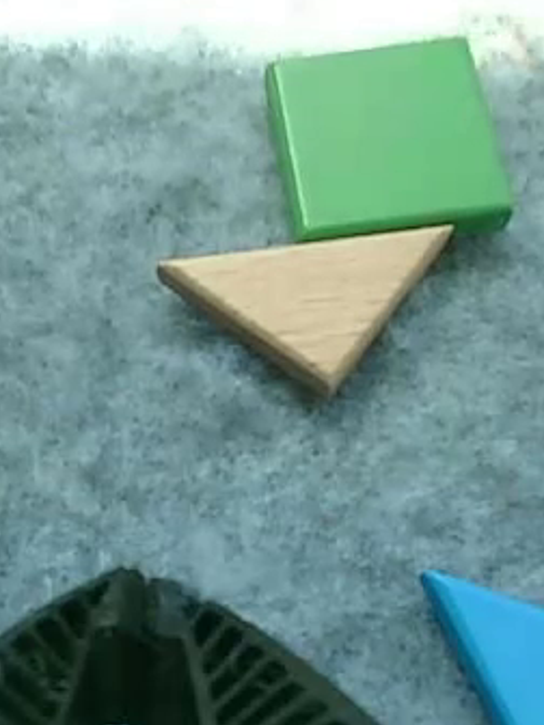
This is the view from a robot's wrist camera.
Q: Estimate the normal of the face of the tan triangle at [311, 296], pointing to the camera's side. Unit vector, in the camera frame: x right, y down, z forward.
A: (0.05, -0.35, -0.94)
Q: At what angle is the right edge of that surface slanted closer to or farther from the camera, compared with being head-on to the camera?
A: 6 degrees farther from the camera
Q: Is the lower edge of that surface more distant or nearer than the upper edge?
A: nearer
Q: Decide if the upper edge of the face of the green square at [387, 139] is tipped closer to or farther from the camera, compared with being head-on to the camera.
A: farther from the camera
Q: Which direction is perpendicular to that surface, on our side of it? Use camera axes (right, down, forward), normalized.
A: (0.03, -0.34, -0.94)
